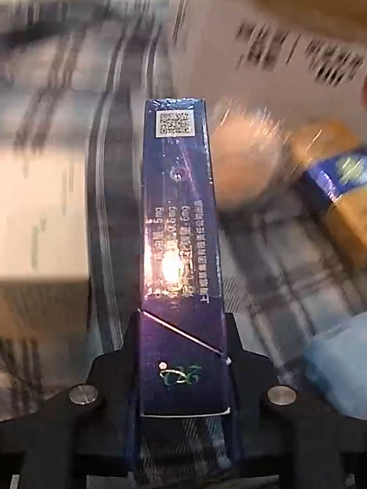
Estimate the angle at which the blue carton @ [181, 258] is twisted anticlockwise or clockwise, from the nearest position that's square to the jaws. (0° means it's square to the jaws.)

anticlockwise by 3 deg

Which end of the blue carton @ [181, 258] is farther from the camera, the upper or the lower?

upper

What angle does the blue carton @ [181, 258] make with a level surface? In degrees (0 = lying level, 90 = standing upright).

12 deg

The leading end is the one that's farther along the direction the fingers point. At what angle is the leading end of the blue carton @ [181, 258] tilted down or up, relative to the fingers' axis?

up by 50 deg

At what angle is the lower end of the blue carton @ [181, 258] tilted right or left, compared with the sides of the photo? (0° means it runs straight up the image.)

right by 2 deg

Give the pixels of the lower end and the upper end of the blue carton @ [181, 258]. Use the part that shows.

[187, 417] and [174, 99]

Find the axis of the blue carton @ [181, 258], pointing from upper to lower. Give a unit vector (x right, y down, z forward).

[0.04, 0.93, -0.37]

